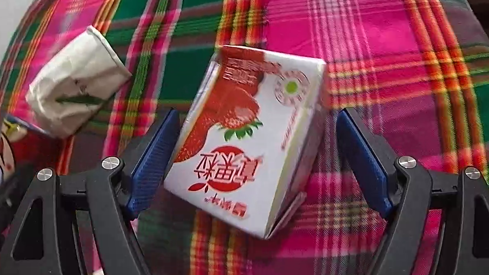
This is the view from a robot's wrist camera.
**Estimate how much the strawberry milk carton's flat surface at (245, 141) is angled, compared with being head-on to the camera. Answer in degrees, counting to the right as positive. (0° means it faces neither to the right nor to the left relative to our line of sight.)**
-21

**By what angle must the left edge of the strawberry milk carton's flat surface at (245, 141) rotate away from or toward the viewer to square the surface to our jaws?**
turn it toward the viewer by 19°

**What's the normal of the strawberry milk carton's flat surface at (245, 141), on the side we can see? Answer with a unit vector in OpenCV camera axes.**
(-0.36, -0.18, -0.91)

